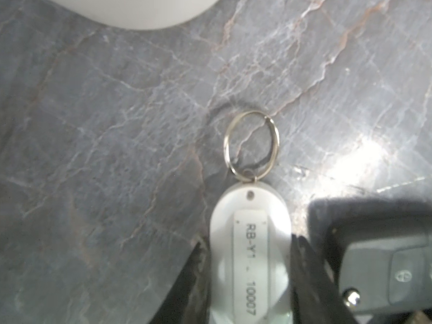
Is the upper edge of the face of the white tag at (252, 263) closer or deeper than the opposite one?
Closer.
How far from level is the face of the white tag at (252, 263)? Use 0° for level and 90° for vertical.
6°.
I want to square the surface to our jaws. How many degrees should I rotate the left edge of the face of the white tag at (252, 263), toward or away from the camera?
Turn it 2° away from the camera.
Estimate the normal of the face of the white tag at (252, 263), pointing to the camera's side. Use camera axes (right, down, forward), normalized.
x=-0.10, y=0.15, z=-0.98
